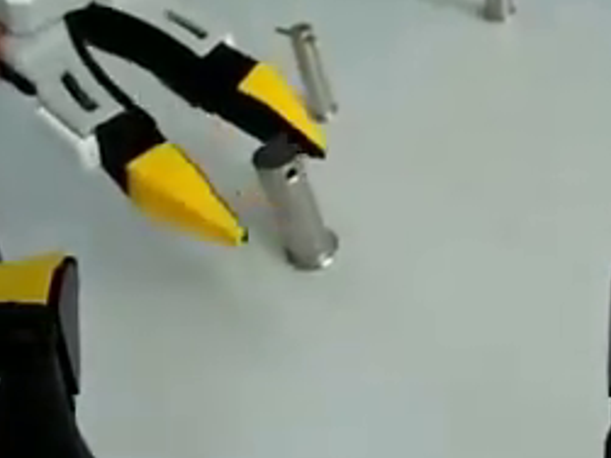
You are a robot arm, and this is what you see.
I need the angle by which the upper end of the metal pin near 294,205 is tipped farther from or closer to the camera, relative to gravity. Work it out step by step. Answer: Ends: upper 270,141; lower 318,268
Axis, lower to upper (right, down, forward): [-0.24, -0.65, -0.72]
Up: [-0.23, -0.64, -0.73]
Result: farther by 1 degree
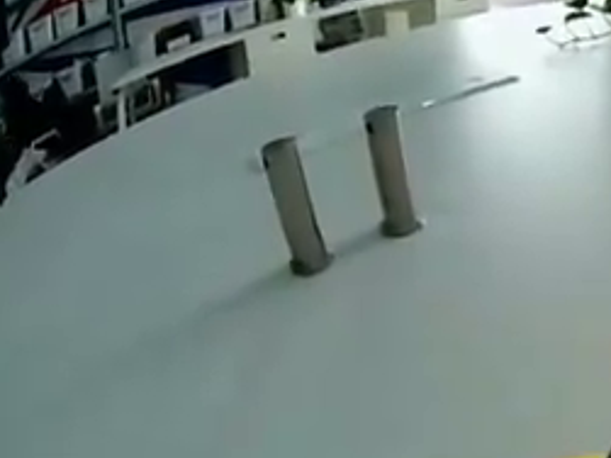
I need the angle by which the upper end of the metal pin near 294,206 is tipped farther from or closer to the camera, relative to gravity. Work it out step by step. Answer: Ends: upper 276,139; lower 316,273
Axis, lower to upper (right, down, forward): [-0.30, -0.88, -0.37]
Up: [-0.30, -0.86, -0.41]
Result: farther by 3 degrees
